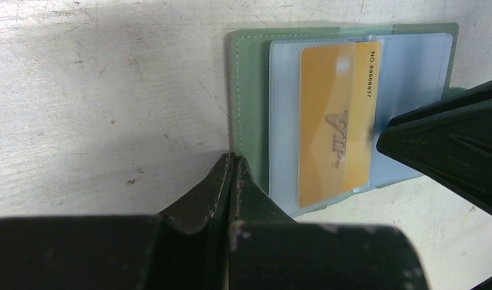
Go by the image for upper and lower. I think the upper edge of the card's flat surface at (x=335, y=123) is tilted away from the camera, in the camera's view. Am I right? No.
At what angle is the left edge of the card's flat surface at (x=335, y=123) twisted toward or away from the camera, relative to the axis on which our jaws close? 25 degrees toward.
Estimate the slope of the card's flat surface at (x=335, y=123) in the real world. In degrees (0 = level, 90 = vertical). 1 degree.
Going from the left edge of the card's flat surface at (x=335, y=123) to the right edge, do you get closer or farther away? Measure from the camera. Farther away.
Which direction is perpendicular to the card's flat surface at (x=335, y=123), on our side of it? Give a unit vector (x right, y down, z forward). (0.41, 0.29, -0.87)
